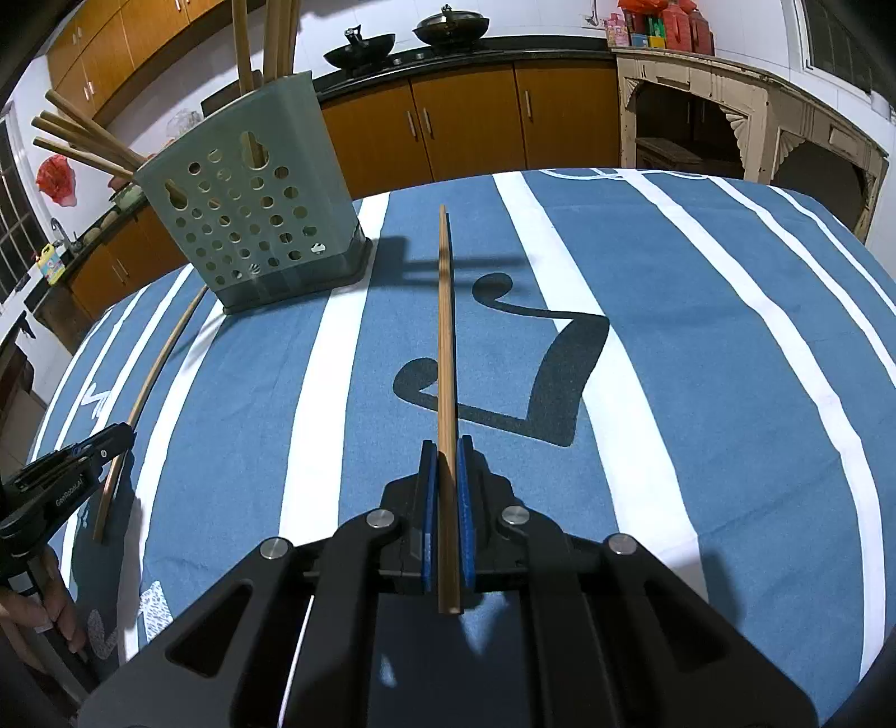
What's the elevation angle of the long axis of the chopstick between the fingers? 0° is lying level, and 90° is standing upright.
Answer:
2°.
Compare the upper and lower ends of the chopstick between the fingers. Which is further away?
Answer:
Upper.
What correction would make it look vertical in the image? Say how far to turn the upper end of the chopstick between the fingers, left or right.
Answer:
Turn it 1° right.
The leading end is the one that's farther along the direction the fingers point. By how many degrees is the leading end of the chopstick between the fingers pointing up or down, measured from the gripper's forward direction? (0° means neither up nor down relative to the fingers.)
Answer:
33° up.
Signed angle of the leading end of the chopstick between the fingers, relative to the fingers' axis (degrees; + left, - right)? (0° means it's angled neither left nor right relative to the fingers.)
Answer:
1
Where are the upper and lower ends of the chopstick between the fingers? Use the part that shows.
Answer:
444,205 and 450,614
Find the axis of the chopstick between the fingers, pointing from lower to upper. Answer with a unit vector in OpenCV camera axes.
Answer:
x=-0.01, y=-0.74, z=0.67
